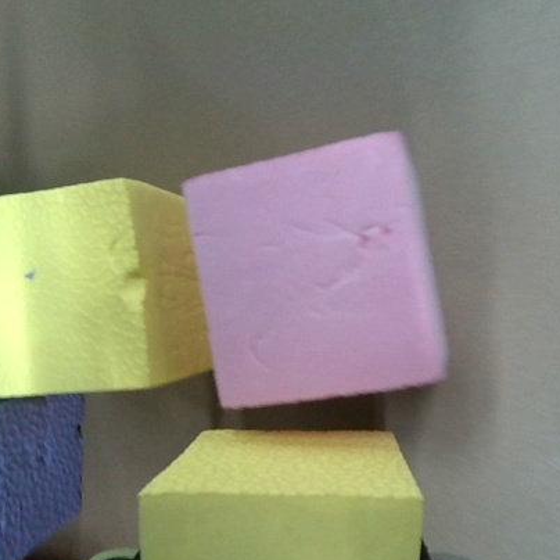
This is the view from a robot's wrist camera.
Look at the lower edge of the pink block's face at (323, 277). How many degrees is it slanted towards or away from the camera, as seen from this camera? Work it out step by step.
Normal (right, down, forward): [-0.29, -0.04, -0.96]
Result: Towards by 3 degrees
